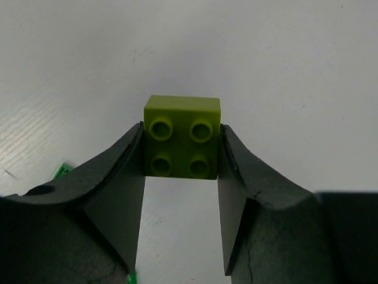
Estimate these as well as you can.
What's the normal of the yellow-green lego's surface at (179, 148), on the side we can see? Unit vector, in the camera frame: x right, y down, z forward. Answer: [-0.05, 0.39, -0.92]
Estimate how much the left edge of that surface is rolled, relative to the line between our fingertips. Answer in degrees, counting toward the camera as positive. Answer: -1
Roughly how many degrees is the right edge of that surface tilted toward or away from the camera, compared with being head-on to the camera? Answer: Toward the camera by 5 degrees
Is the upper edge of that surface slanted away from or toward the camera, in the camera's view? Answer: Toward the camera
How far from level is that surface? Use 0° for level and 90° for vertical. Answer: 29 degrees
